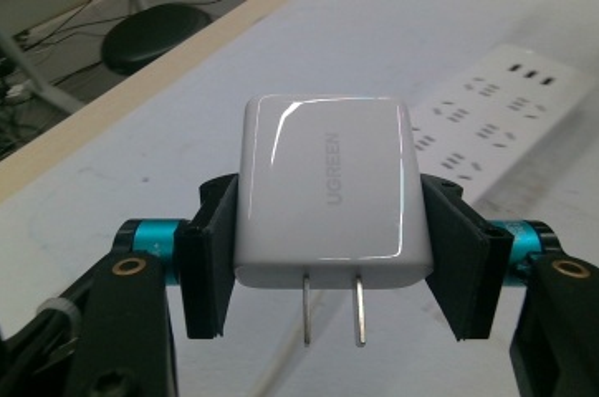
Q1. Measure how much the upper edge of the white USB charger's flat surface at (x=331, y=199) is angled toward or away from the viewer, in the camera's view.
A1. away by 25°

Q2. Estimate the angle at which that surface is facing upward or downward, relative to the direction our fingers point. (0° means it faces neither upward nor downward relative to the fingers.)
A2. up by 42°

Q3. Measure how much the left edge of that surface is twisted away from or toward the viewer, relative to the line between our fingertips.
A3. away by 1°

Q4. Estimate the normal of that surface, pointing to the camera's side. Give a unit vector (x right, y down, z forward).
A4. (-0.01, -0.42, -0.91)

